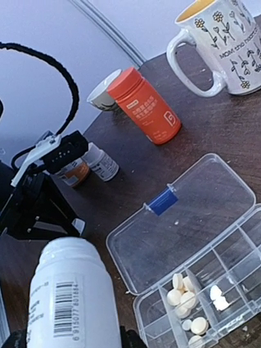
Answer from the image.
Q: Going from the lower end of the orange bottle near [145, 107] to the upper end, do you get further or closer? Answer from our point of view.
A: closer
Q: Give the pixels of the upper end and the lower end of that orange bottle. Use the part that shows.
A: [116, 77] and [172, 138]
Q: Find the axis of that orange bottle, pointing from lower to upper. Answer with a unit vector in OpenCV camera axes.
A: [-0.64, -0.64, -0.42]
